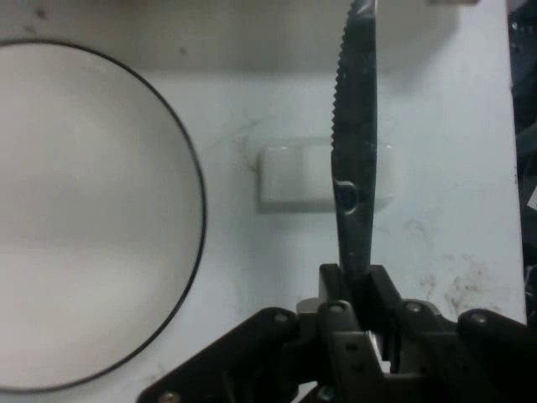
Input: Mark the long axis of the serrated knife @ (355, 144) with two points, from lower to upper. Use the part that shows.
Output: (353, 278) and (358, 0)
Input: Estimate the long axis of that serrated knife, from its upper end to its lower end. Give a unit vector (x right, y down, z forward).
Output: [0.03, 0.97, 0.25]
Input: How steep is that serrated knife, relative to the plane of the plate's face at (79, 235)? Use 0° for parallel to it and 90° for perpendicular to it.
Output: 19 degrees
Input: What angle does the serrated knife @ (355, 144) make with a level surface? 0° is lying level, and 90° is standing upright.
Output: 20 degrees
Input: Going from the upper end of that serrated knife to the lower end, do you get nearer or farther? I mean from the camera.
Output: farther
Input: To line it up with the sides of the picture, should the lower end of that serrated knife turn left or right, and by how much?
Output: turn it 1 degree right
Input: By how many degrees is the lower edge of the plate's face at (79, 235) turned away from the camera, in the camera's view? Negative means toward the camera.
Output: -1
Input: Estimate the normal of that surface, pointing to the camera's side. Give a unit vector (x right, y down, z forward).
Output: [-0.01, -0.09, -1.00]
